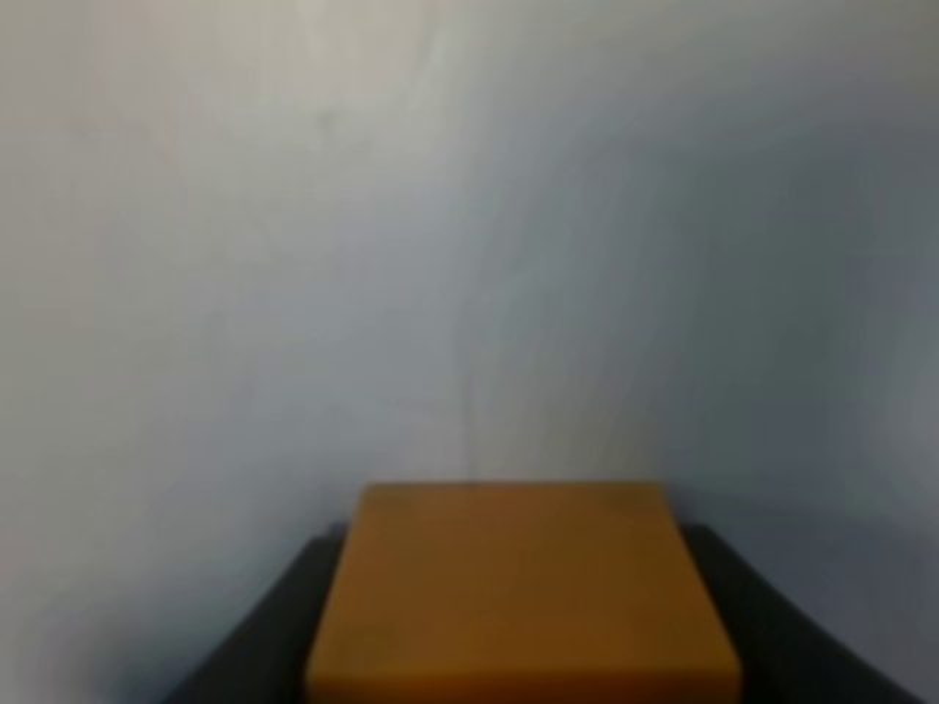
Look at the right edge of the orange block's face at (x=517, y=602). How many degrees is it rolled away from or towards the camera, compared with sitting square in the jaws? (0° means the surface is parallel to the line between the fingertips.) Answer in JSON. {"direction": "none", "degrees": 0}
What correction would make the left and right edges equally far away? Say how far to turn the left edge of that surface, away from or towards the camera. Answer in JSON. {"turn": "away", "degrees": 3}
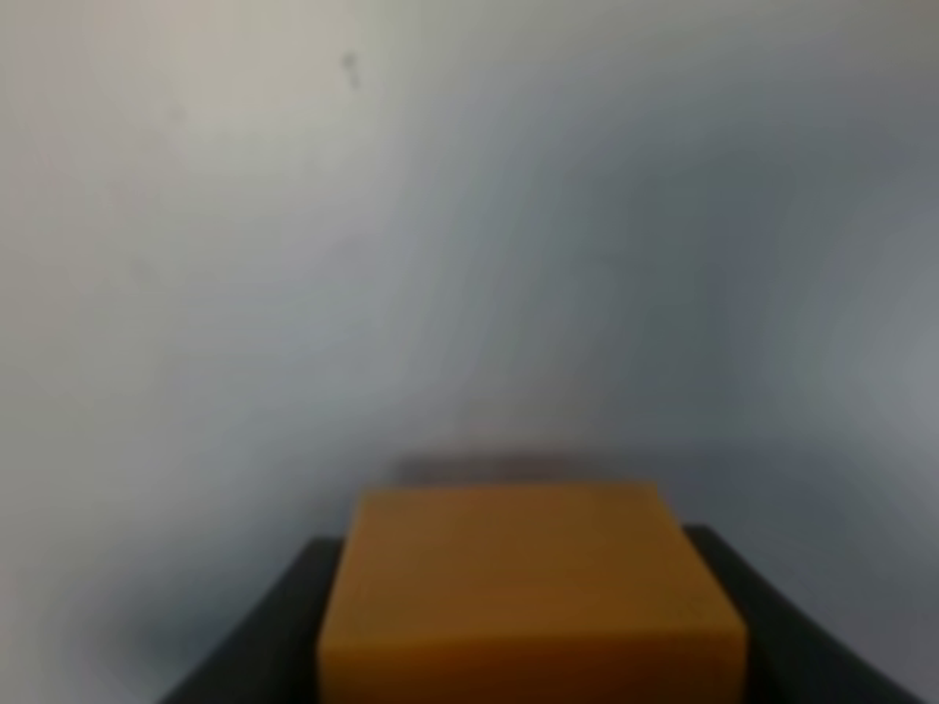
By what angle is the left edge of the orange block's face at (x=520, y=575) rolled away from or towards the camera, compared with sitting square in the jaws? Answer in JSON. {"direction": "away", "degrees": 1}
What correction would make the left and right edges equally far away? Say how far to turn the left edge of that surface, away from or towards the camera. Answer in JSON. {"turn": "away", "degrees": 2}
